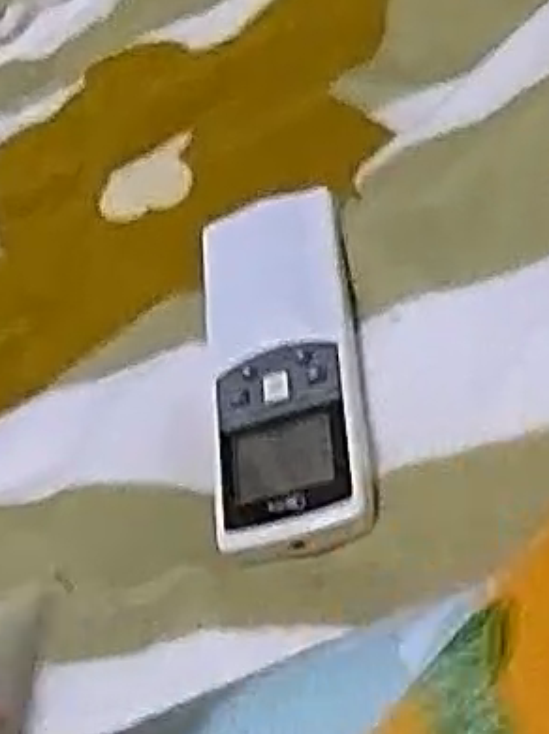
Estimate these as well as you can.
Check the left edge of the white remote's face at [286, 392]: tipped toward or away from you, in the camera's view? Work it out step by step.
Normal (right, down, forward): (-0.44, -0.52, -0.73)
Result: away from me
